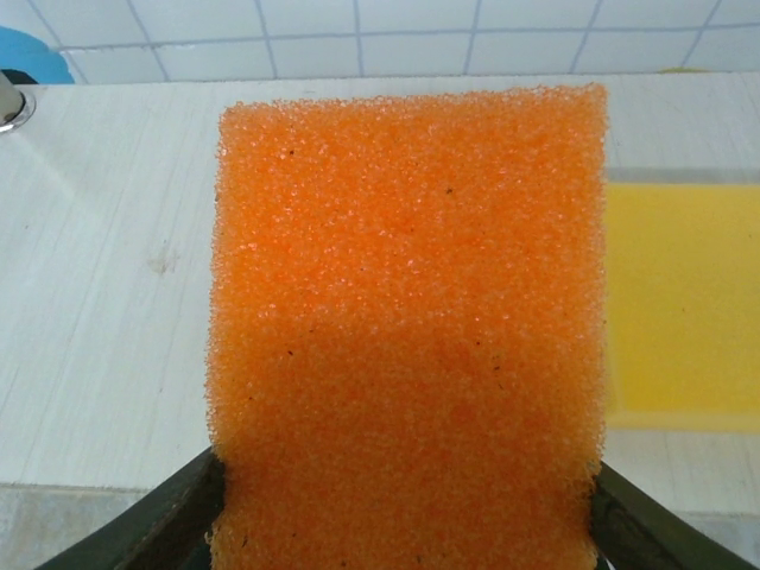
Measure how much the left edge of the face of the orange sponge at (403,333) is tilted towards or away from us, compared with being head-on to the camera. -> away from us by 7 deg
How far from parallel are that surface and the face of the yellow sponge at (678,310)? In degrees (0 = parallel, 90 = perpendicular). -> 15 deg
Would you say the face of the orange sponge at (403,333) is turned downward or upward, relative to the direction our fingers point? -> upward
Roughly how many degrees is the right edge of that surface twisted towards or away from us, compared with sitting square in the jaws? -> towards us by 9 deg
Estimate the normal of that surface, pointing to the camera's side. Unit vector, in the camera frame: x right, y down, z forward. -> (-0.18, -0.12, -0.98)
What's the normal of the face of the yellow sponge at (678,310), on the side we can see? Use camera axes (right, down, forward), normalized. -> (-0.04, -0.34, -0.94)
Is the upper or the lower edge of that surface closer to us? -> the lower edge
